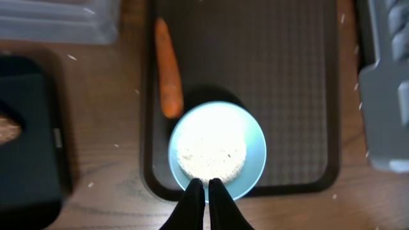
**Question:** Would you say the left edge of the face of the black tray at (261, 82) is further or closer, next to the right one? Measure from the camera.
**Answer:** Closer

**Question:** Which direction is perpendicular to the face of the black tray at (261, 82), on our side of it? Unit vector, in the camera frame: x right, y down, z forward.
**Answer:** x=0.19, y=-0.06, z=-0.98

